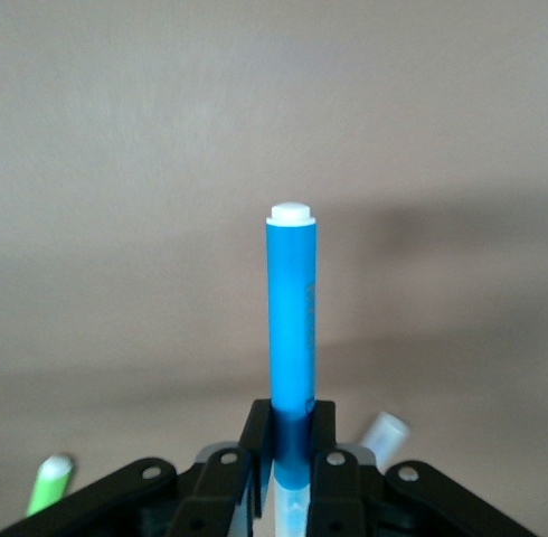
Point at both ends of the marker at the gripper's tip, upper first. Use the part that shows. <293, 202> and <290, 536>
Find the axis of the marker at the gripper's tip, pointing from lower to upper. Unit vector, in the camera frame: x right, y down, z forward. x=0.00, y=-0.97, z=-0.24
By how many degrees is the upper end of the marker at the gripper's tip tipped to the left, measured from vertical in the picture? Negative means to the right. -1
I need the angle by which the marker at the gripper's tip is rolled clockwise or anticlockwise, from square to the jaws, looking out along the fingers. 2° clockwise
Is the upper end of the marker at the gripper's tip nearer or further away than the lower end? nearer
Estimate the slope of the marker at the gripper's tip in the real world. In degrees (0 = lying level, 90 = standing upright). 1°
